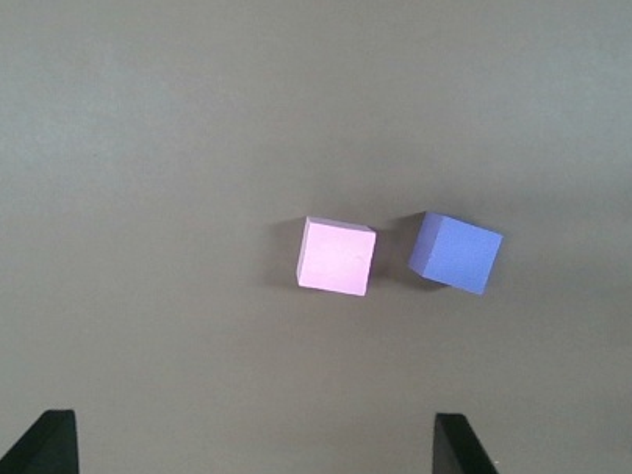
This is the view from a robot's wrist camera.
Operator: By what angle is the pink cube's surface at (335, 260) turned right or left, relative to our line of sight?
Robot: 7° right.
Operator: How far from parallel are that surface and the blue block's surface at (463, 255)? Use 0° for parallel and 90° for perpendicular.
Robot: 0°.
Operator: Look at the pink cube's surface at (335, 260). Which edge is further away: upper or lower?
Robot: The lower edge.
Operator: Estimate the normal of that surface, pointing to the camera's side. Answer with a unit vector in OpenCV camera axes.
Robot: x=0.08, y=0.12, z=-0.99
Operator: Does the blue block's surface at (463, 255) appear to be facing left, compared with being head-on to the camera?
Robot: No.
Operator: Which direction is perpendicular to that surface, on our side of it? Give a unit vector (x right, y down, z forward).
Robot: x=0.09, y=0.12, z=-0.99
